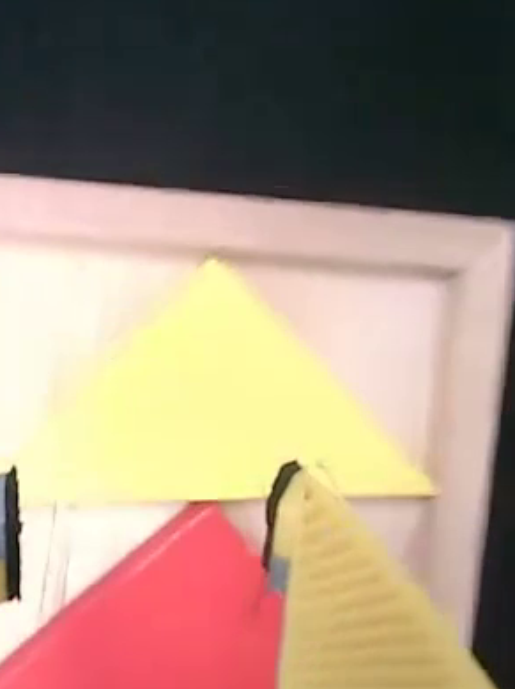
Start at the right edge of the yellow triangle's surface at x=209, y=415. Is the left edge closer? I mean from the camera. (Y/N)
Y
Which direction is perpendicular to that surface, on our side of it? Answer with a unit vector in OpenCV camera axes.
(0.28, 0.04, -0.96)
